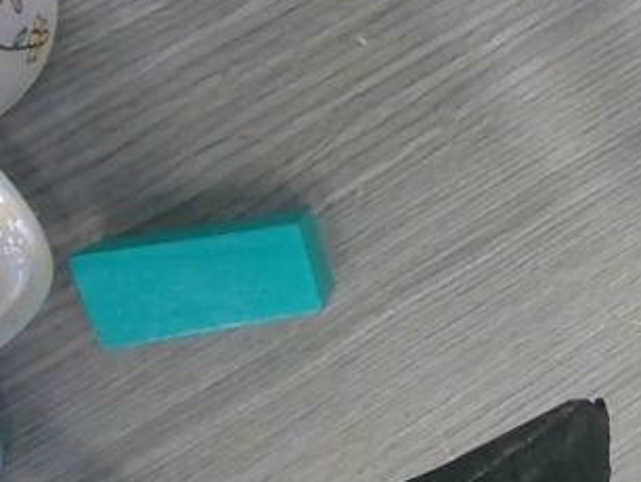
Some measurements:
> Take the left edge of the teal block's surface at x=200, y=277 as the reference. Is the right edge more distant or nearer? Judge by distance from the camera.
nearer
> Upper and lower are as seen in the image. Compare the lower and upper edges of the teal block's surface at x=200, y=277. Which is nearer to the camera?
upper
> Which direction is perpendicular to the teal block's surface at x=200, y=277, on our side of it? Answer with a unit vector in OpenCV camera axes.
(-0.13, 0.23, -0.96)
